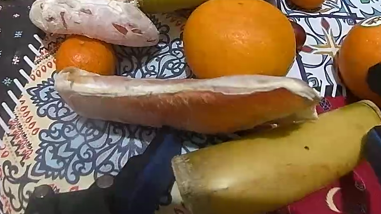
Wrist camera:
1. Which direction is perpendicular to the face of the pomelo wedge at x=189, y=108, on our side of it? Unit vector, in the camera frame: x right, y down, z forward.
(-0.11, 0.79, -0.60)
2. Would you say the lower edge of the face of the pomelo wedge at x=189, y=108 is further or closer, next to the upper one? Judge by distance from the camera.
Further
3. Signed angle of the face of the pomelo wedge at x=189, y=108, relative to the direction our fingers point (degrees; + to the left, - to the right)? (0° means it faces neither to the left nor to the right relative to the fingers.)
-7
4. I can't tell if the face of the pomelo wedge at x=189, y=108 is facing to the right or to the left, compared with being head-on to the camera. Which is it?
To the left
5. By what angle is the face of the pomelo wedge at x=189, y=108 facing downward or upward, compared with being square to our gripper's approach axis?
27 degrees downward
